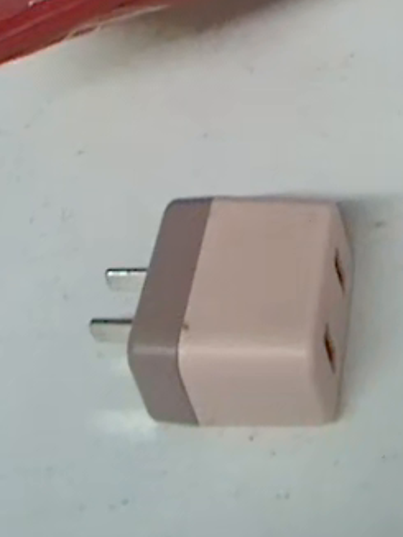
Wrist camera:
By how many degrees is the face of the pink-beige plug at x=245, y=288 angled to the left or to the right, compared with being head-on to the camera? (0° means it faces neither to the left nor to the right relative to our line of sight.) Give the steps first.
Normal (right, down, forward): x=-0.24, y=-0.59, z=-0.77
Result: To the left by 16 degrees.

